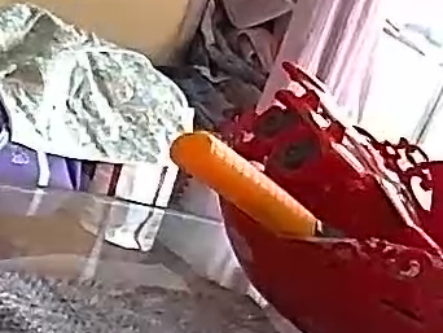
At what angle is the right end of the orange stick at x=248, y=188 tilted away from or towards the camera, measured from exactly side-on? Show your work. Ends: right x=318, y=242; left x=174, y=138
Axis, left to right (right, down, forward): x=0.66, y=0.43, z=0.62
Result: Away by 41 degrees.
